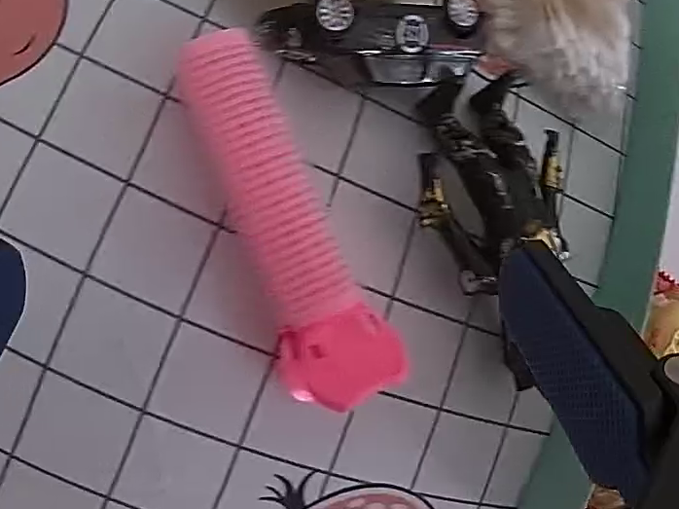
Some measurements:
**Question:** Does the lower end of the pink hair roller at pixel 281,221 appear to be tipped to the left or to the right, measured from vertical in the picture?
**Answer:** to the right

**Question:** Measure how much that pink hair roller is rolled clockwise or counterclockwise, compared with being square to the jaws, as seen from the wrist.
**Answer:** 25 deg counterclockwise

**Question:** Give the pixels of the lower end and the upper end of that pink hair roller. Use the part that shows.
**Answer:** 357,405 and 207,34

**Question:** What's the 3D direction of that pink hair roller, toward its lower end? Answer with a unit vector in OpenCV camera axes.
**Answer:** x=0.38, y=0.92, z=0.03

